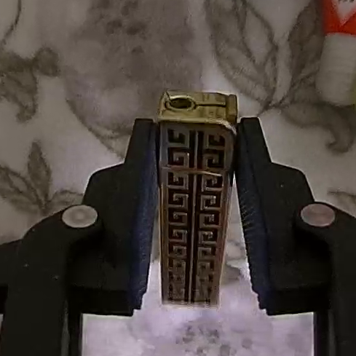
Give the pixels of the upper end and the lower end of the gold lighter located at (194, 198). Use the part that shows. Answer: (199, 91) and (188, 304)
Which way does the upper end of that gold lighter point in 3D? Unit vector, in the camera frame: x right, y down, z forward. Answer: [0.03, -0.82, -0.57]
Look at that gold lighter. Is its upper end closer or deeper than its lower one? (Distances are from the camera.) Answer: Closer
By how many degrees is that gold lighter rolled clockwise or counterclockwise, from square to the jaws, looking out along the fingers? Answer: 2° clockwise
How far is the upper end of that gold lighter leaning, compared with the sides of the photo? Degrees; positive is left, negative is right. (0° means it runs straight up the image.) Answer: -3
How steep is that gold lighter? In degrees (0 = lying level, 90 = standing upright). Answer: 27°
